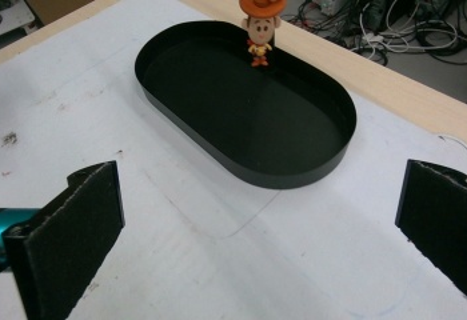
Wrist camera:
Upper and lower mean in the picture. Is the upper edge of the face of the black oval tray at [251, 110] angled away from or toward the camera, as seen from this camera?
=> Away
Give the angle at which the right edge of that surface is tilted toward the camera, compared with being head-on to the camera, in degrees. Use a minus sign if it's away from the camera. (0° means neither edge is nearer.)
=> 5
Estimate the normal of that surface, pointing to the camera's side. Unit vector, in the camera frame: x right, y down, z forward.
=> [-0.11, -0.53, -0.84]
